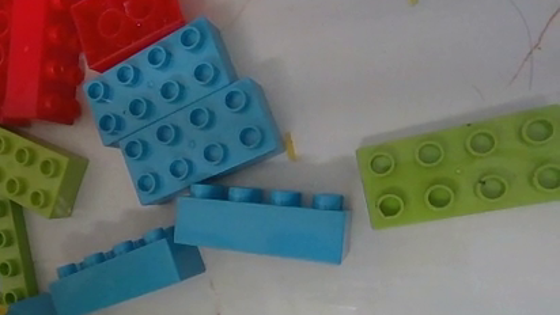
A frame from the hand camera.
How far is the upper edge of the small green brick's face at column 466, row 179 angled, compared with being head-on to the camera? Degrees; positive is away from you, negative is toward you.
1

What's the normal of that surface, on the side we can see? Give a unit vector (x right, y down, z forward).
x=-0.18, y=-0.07, z=-0.98

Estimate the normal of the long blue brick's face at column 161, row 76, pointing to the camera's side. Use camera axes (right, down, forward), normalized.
x=-0.19, y=-0.04, z=-0.98

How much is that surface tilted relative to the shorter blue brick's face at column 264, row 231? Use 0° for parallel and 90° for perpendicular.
1°

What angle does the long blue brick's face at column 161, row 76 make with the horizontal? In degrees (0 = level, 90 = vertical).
1°

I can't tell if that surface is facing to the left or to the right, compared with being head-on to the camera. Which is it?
To the left

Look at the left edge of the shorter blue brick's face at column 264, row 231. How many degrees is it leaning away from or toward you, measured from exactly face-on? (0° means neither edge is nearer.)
Away from me by 13°

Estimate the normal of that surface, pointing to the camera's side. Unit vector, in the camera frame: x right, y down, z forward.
x=-0.20, y=-0.06, z=-0.98

